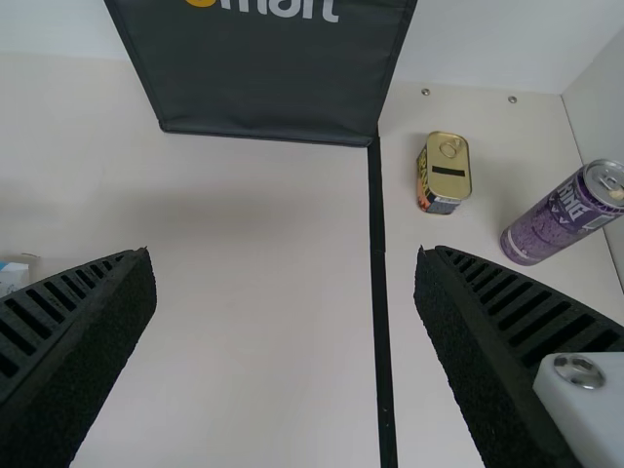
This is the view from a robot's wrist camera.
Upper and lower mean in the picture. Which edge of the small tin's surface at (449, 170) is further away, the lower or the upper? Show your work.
Normal (right, down, forward): x=0.03, y=-0.42, z=-0.91
Result: Upper

